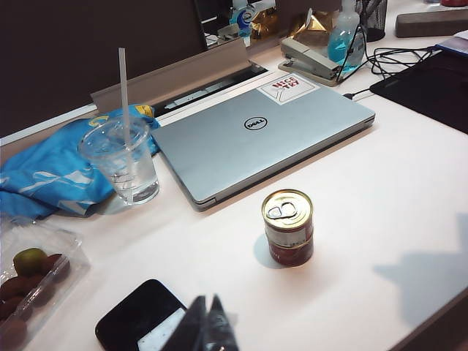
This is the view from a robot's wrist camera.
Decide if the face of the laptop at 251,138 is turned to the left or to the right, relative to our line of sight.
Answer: Left.
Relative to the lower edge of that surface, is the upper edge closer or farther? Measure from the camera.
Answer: Farther.
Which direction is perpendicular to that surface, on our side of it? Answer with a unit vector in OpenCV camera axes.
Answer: x=-0.17, y=-0.74, z=-0.65
